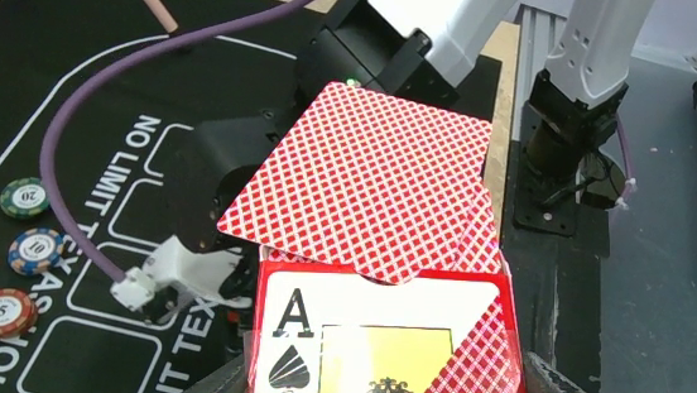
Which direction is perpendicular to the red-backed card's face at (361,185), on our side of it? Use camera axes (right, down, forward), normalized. (0.07, -0.71, -0.70)
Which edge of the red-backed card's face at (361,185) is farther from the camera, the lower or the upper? upper
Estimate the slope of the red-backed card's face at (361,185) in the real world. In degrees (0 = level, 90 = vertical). 9°
